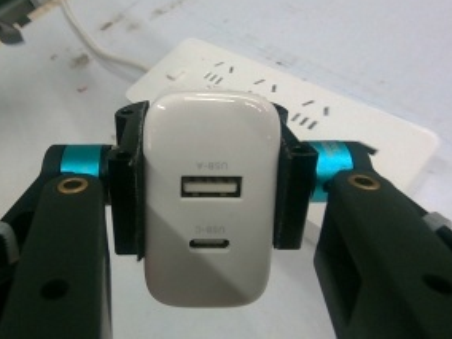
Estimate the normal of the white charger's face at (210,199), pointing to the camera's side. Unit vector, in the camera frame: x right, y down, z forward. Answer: x=0.12, y=0.22, z=-0.97
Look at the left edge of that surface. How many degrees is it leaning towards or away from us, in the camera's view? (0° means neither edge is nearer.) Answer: Towards by 5°.
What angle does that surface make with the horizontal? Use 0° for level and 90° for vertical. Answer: 48°.
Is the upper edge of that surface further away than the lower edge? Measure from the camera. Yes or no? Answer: No.
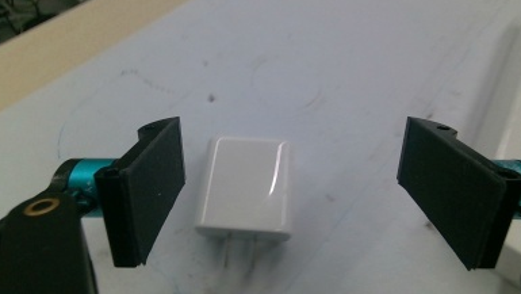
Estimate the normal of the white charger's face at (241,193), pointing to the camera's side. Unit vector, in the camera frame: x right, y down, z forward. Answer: x=0.03, y=-0.46, z=-0.89
